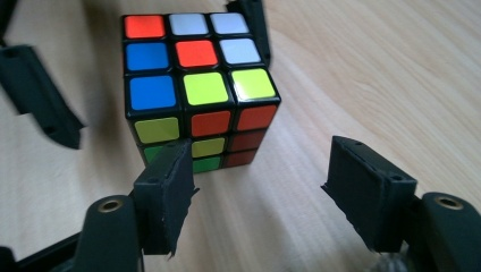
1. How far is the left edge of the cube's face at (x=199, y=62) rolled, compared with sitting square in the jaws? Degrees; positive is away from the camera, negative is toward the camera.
-7
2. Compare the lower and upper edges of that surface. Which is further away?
The upper edge.
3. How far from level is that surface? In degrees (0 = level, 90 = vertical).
3 degrees.
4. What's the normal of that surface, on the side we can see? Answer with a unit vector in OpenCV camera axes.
x=0.13, y=-0.46, z=-0.88
